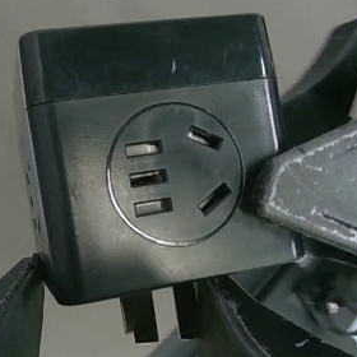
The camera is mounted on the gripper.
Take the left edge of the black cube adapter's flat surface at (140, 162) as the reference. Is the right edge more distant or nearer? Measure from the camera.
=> More distant.
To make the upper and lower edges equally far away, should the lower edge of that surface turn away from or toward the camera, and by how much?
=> Turn it away from the camera by 6°.
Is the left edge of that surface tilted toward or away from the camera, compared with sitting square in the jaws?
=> Toward the camera.
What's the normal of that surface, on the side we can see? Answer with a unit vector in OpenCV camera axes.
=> [0.27, -0.07, -0.96]
